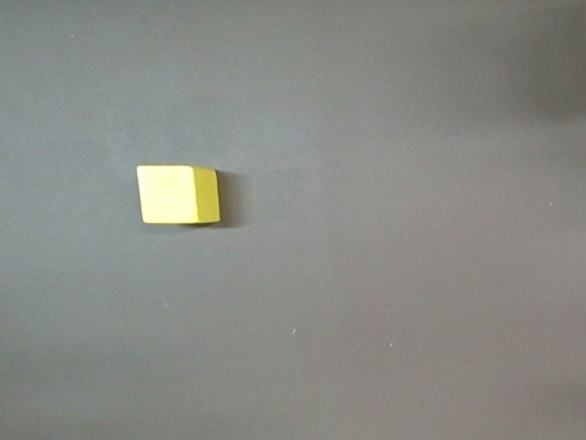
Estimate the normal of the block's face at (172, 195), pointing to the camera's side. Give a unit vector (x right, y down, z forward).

x=-0.26, y=0.02, z=-0.96

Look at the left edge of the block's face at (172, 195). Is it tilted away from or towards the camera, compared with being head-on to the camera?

away

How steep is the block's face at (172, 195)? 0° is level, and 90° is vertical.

1°

